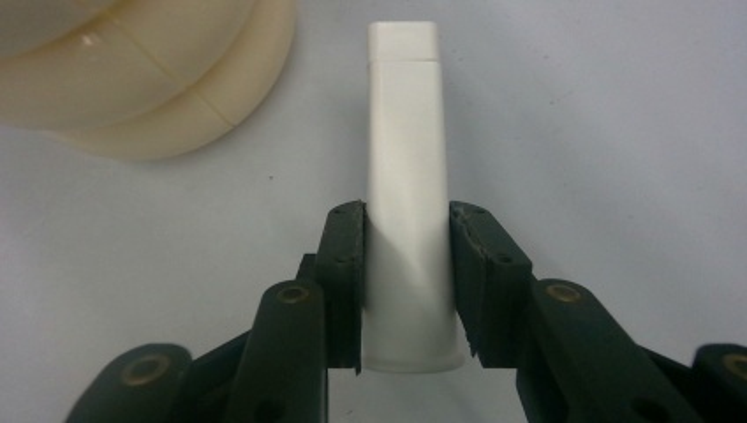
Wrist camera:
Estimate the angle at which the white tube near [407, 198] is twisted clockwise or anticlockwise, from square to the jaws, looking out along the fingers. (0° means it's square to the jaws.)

Anticlockwise by 1 degree

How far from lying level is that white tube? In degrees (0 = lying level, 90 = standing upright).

2 degrees

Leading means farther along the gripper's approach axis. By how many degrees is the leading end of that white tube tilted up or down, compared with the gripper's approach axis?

Up by 65 degrees

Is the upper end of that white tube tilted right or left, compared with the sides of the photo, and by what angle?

Left by 1 degree

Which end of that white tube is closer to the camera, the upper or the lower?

Lower

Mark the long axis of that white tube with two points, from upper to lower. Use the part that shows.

[403, 22] and [410, 371]

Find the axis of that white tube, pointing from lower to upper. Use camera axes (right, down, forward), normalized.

(-0.01, -0.99, 0.12)

